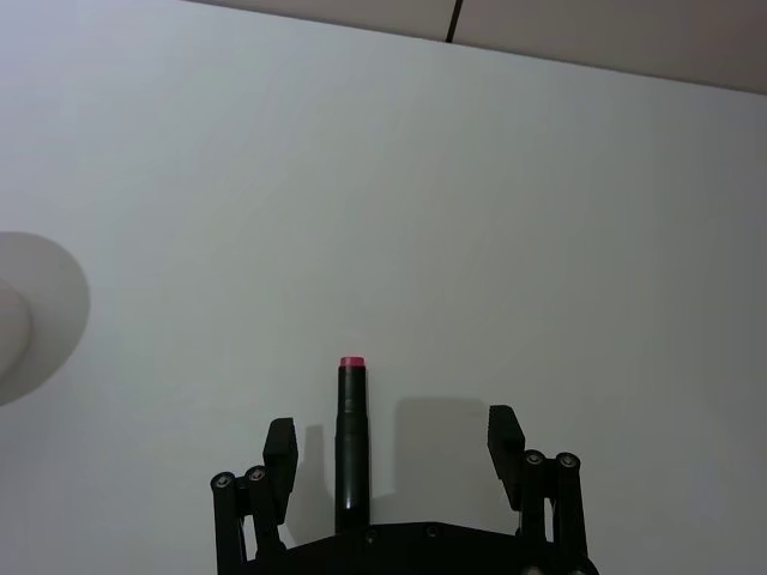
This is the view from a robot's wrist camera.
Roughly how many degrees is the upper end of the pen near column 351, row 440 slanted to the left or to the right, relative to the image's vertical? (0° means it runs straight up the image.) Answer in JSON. {"direction": "right", "degrees": 1}
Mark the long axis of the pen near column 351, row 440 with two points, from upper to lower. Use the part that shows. column 352, row 357 and column 350, row 531
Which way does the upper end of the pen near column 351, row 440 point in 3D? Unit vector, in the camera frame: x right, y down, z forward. x=-0.01, y=-0.92, z=0.38
